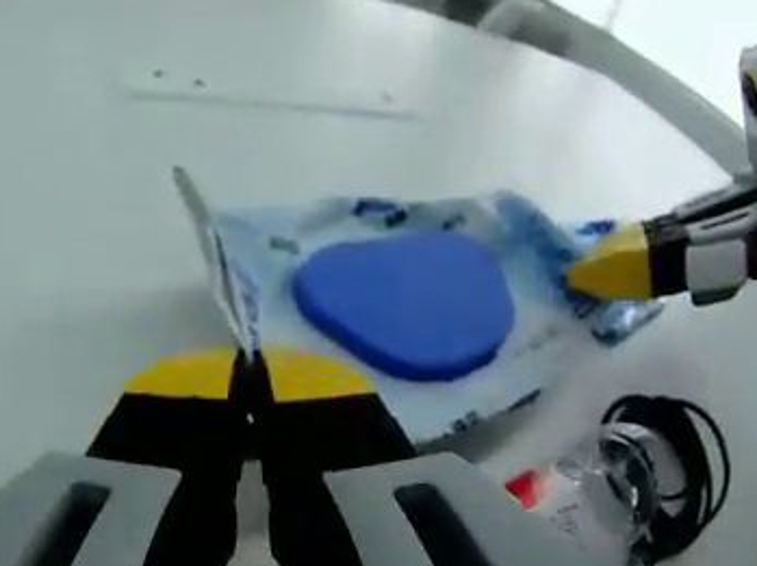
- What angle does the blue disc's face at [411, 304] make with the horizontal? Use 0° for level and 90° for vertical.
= 3 deg.
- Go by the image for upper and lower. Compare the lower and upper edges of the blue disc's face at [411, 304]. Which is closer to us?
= Lower.
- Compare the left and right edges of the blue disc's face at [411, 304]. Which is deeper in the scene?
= Right.
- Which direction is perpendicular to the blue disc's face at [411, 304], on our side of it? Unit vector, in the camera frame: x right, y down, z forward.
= x=0.43, y=-0.62, z=-0.65
